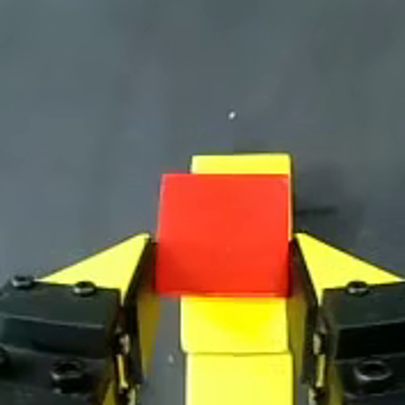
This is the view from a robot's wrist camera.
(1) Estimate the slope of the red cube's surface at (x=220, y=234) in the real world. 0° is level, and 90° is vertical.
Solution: 3°
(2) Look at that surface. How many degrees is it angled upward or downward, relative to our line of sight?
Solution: Up by 6°
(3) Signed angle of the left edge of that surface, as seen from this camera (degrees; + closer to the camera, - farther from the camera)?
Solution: -5
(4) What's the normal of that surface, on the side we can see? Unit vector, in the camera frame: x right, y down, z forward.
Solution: x=-0.12, y=-0.17, z=-0.98
